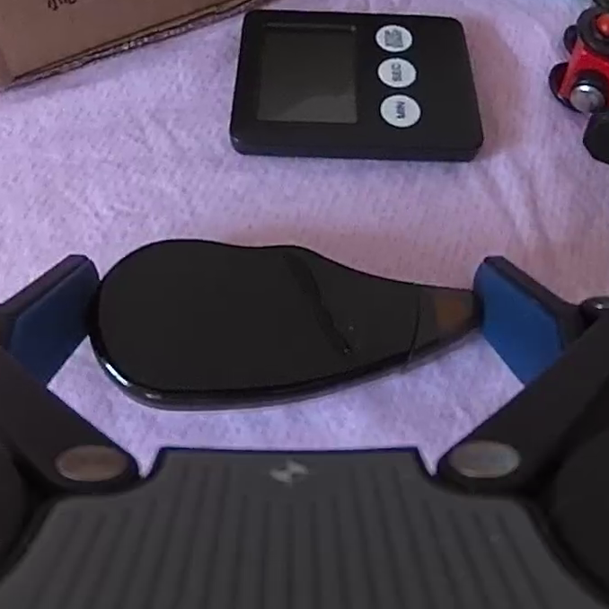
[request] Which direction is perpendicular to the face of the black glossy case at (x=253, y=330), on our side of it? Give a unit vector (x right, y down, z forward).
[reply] [0.04, -0.40, -0.92]
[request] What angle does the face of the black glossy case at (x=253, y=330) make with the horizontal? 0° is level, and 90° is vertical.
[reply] 2 deg
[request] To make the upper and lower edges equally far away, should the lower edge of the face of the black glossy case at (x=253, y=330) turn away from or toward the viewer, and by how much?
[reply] turn it 21 deg away from the viewer
